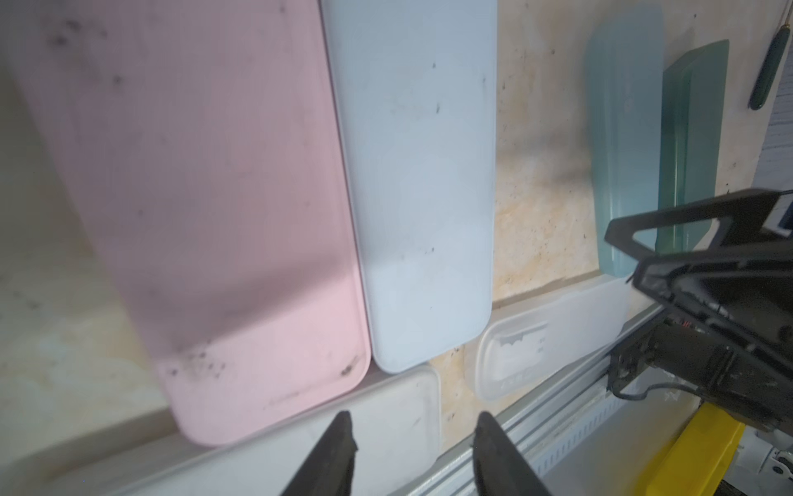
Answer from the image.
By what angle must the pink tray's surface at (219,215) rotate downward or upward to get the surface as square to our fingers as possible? turn it 9° down
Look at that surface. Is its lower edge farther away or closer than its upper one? farther away
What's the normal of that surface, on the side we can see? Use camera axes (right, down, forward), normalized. [0.48, 0.24, -0.85]
